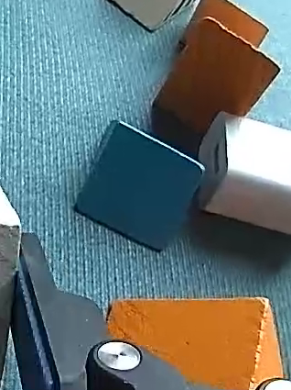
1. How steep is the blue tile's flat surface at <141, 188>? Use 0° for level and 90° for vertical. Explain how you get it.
Normal (right, down, forward): x=0.15, y=0.16, z=-0.98
Up: x=0.42, y=-0.53, z=-0.74
Result: 46°
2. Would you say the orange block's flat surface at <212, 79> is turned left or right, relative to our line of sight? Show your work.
Normal (right, down, forward): x=-0.39, y=0.61, z=-0.69
Result: left
